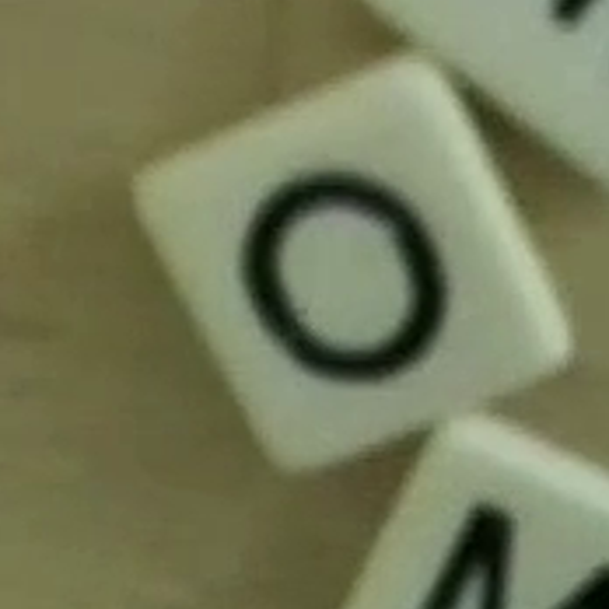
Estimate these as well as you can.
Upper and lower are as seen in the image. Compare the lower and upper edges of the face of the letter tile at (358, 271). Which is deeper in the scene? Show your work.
Normal (right, down, forward): [-0.14, 0.33, -0.93]
Result: Lower
